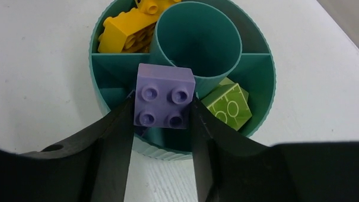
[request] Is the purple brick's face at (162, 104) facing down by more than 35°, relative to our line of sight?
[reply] no
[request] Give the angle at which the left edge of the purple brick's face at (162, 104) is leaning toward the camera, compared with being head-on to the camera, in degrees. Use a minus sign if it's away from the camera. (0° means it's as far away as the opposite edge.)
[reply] 2
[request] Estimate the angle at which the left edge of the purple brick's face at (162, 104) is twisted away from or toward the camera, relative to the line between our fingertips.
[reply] toward the camera by 4°
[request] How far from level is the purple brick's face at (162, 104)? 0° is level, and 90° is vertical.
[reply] 42°
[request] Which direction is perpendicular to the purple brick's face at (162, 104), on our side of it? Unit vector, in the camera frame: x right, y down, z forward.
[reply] x=0.10, y=0.39, z=-0.92
